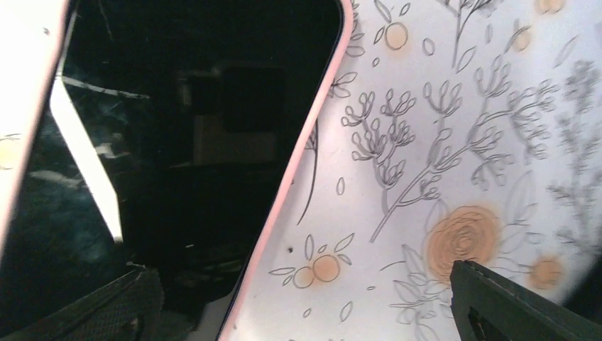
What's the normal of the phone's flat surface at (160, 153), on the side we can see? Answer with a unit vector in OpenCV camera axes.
(0.21, 0.21, -0.95)
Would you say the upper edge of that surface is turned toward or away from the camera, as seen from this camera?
Toward the camera
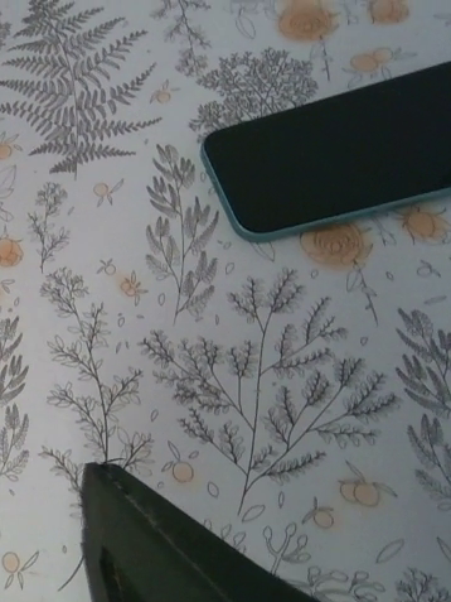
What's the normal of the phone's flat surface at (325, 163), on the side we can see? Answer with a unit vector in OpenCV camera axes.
(0.20, -0.41, -0.89)
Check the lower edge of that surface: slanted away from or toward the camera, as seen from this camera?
Toward the camera
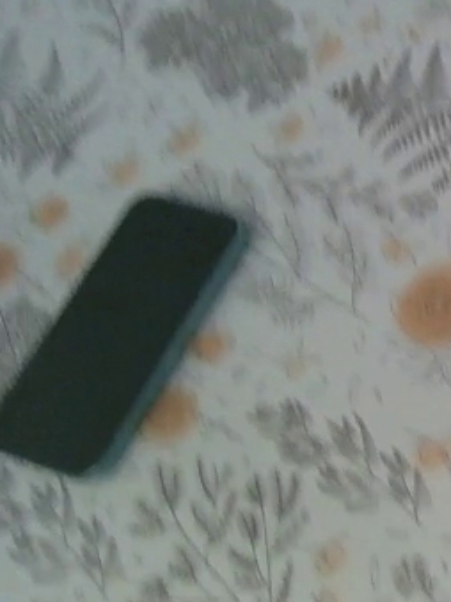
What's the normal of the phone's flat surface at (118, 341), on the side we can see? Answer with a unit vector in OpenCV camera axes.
(-0.57, -0.37, -0.73)
